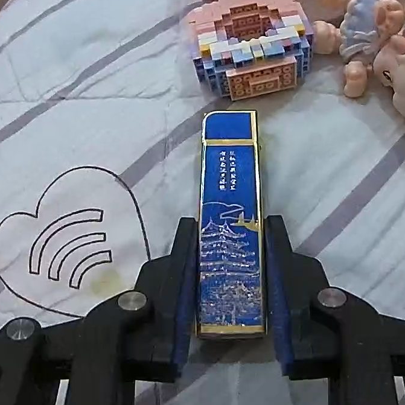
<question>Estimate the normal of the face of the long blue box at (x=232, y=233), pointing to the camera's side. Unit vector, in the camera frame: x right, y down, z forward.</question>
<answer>(-0.12, -0.43, -0.90)</answer>
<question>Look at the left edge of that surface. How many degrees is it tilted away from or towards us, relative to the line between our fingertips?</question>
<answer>4 deg away from us.</answer>
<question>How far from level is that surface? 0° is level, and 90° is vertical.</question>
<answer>2 deg.</answer>
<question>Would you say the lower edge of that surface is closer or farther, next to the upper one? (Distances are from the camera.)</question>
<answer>Closer.</answer>
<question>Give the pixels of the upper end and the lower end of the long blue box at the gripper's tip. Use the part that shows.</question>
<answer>(x=229, y=110) and (x=231, y=337)</answer>
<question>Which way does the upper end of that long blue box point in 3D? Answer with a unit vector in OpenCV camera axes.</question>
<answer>(0.03, -0.90, 0.42)</answer>
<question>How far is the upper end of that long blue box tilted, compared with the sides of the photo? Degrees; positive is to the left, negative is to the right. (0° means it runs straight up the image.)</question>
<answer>0</answer>
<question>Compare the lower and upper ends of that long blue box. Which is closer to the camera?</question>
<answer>The lower end.</answer>
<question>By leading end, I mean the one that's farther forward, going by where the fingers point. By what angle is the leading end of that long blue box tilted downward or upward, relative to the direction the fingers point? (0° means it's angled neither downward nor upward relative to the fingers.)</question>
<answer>39 deg upward.</answer>
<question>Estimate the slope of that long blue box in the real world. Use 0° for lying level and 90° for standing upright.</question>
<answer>2 deg.</answer>
